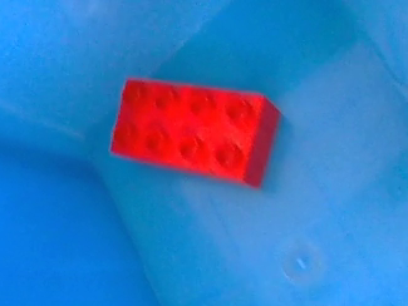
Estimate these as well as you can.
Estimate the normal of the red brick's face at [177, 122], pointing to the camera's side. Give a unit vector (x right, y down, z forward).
[-0.45, -0.16, -0.88]
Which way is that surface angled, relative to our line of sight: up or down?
Up.
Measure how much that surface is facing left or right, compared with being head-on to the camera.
Left by 30°.
